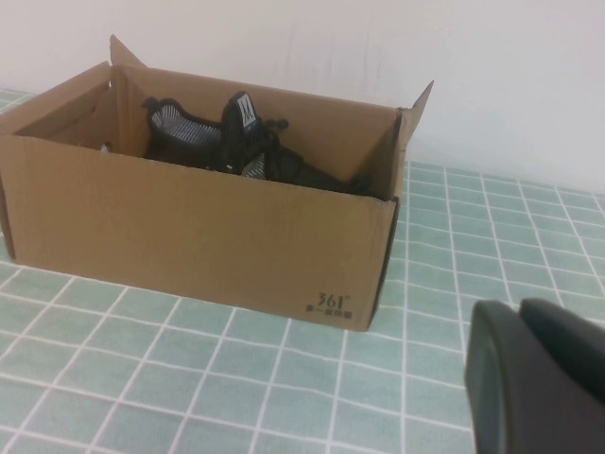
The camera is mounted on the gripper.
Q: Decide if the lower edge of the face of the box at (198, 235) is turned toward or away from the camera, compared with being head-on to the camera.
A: away from the camera
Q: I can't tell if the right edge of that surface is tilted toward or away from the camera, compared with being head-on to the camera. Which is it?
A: toward the camera
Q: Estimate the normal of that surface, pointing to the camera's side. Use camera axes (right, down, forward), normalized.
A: (-0.19, 0.54, -0.82)
